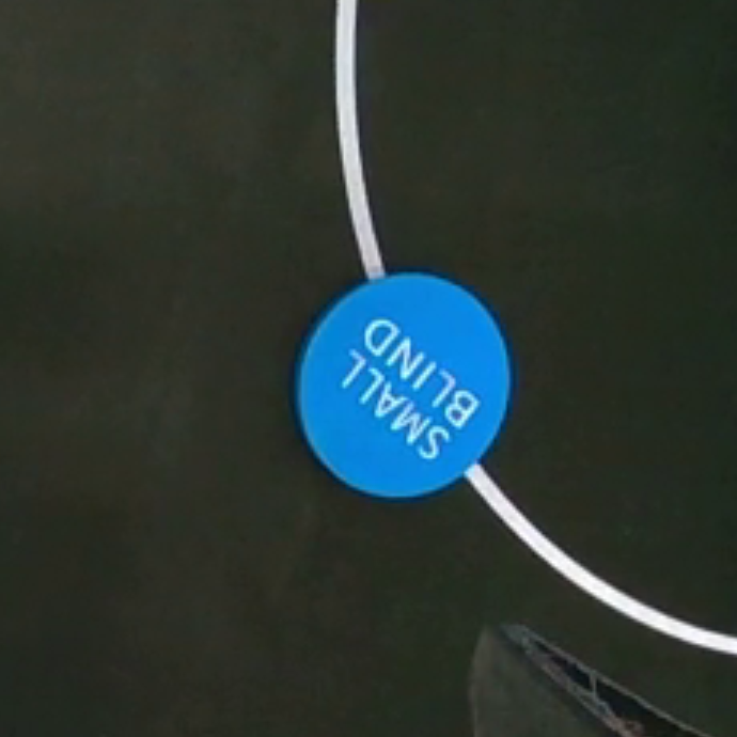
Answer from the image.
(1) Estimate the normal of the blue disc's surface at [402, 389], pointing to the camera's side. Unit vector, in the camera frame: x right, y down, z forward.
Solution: x=0.35, y=0.11, z=-0.93
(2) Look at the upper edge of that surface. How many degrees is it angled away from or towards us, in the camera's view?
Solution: 8° towards.
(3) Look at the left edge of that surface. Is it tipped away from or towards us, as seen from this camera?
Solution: Towards.
